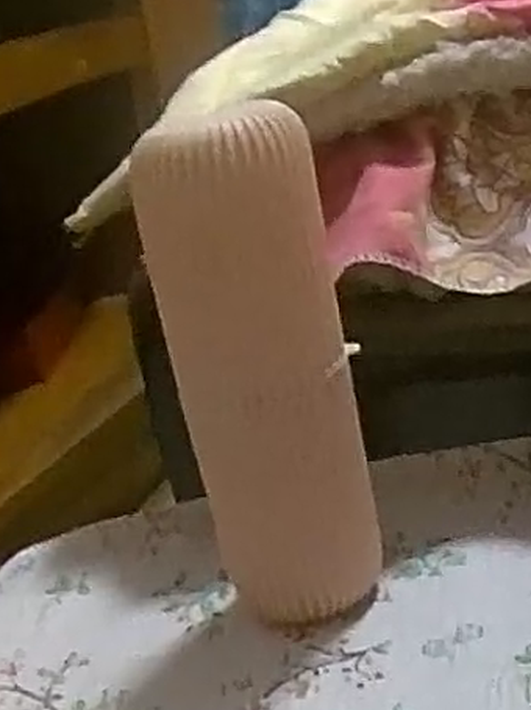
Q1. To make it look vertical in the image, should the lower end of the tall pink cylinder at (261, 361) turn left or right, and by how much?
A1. turn it 12 degrees left

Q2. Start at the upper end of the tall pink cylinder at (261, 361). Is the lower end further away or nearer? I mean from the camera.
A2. further away

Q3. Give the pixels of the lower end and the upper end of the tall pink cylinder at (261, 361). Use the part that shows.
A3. (321, 618) and (210, 107)

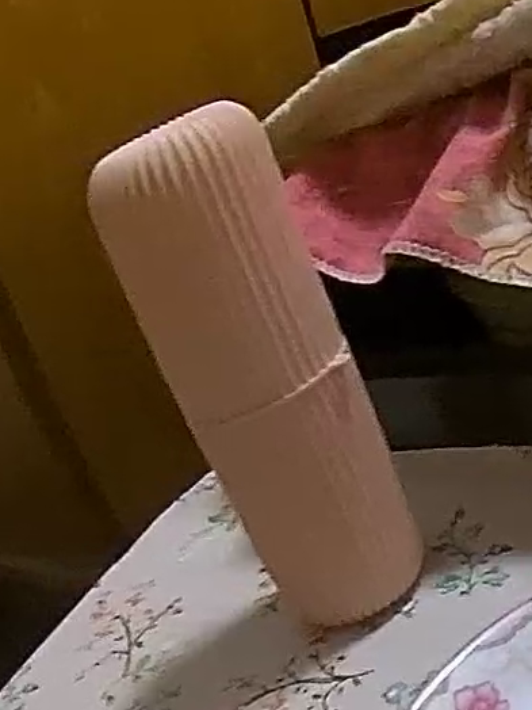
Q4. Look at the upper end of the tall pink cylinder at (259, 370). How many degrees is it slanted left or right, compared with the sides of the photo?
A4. 26 degrees left

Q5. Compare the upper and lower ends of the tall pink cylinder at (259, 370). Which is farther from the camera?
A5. the lower end

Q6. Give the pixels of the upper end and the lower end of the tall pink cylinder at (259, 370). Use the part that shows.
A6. (150, 131) and (381, 609)

